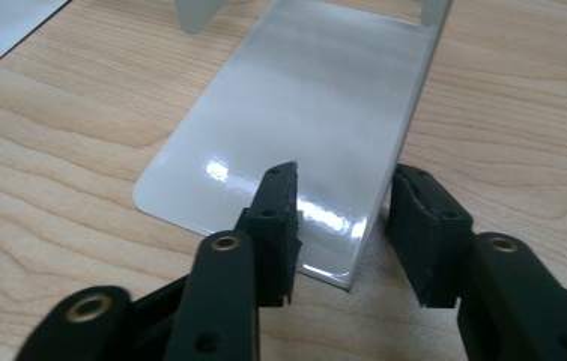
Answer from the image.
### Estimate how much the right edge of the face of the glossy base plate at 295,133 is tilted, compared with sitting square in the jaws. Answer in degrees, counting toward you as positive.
1

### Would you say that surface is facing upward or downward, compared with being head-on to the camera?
upward

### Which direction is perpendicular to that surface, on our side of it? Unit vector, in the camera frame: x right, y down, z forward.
x=-0.11, y=-0.50, z=-0.86

